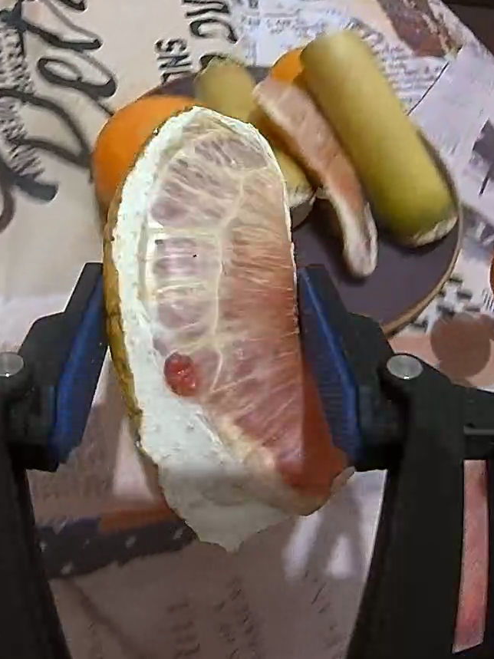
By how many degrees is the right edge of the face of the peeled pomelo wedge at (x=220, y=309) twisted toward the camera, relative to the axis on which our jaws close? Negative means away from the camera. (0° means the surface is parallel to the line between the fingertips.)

-17

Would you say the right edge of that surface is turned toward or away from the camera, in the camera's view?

Away from the camera

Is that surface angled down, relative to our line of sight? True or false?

False

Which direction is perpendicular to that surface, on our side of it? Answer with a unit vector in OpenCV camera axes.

x=0.38, y=-0.19, z=-0.90

